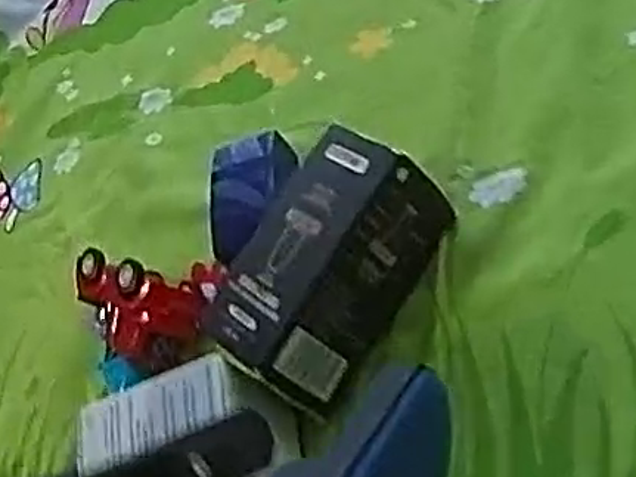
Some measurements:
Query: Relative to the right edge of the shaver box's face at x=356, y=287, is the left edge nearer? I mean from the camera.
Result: Yes
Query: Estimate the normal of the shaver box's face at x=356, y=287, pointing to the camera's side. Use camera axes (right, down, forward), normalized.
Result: x=0.58, y=0.29, z=-0.76
